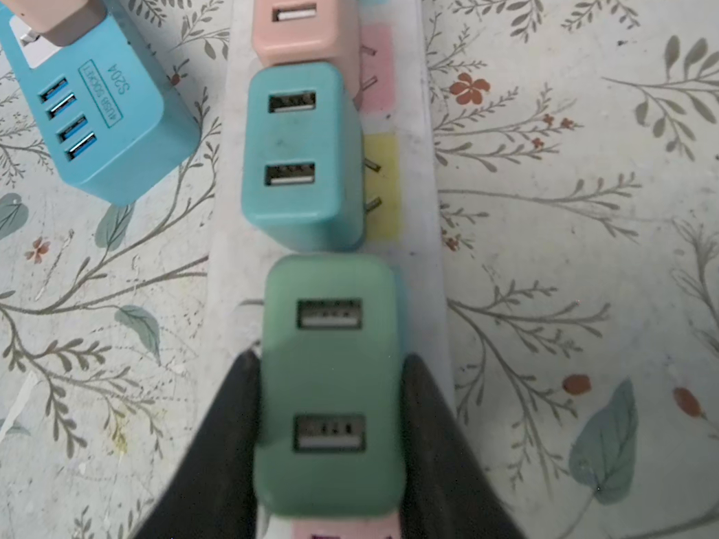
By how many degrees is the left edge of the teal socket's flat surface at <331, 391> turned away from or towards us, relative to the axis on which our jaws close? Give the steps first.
Normal (right, down, forward): x=0.04, y=-0.13, z=-0.99
Line between the fingertips: x=1.00, y=-0.01, z=0.06
Result: Away by 1 degree.

